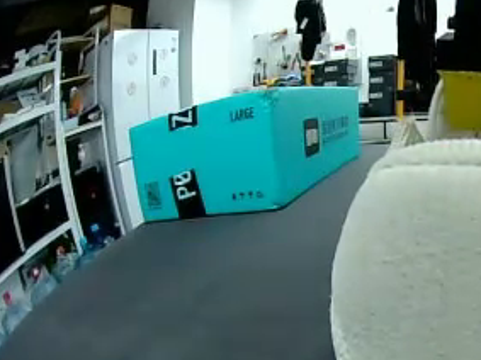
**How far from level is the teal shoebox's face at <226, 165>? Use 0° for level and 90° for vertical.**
89°

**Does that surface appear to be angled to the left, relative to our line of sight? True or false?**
true

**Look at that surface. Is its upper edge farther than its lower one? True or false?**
false

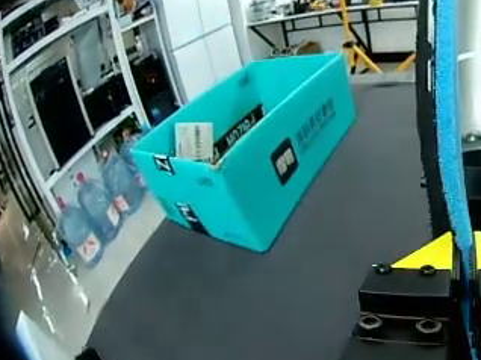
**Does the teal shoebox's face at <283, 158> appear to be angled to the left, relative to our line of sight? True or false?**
false

